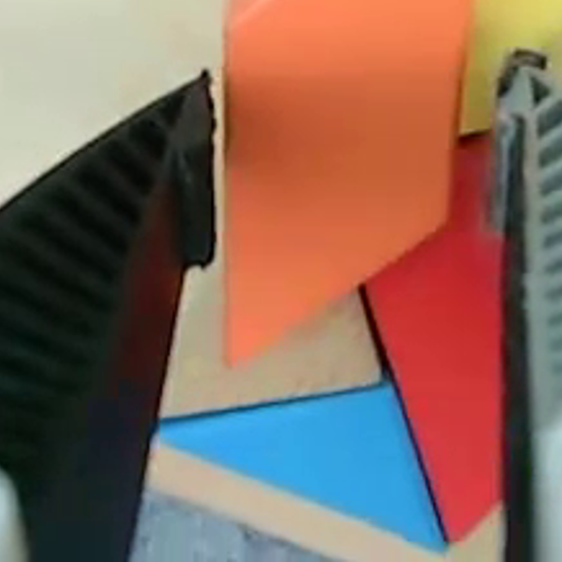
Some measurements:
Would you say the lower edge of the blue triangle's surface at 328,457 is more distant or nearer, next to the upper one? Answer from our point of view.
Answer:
more distant
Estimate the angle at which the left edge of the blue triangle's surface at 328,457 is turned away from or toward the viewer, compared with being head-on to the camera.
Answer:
away by 2 degrees
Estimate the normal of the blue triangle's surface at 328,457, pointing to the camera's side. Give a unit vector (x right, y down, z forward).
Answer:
x=-0.06, y=0.68, z=-0.73
